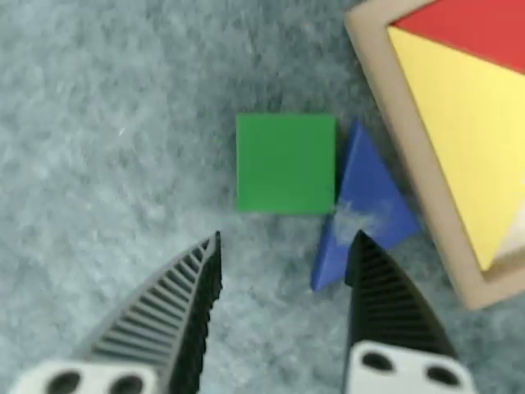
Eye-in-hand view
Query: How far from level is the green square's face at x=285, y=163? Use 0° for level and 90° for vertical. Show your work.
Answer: Normal (right, down, forward): x=-0.01, y=0.17, z=-0.99
Up: x=-0.04, y=0.21, z=-0.98
Result: 3°.
